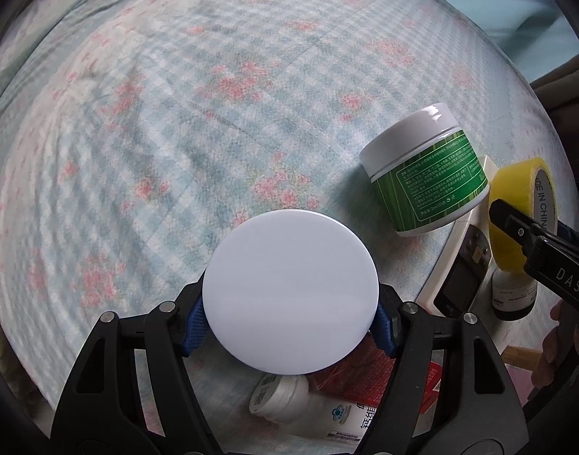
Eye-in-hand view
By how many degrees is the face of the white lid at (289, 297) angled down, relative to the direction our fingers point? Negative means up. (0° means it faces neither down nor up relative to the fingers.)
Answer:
-28
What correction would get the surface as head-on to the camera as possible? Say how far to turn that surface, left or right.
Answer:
turn it 1° left
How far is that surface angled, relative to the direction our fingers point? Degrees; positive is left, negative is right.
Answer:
-1
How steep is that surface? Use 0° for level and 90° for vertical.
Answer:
5°
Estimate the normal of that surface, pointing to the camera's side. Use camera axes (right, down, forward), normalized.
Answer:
x=0.02, y=-0.13, z=-0.99
